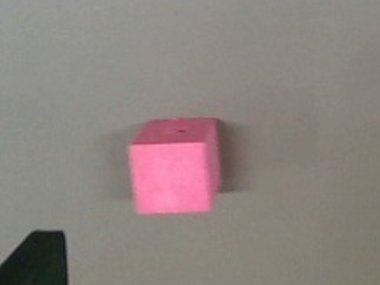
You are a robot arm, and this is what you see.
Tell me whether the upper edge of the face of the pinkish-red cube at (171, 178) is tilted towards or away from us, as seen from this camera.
towards us

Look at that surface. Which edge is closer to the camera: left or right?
the right edge

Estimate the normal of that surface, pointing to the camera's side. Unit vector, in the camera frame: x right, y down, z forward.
[-0.20, 0.35, -0.92]

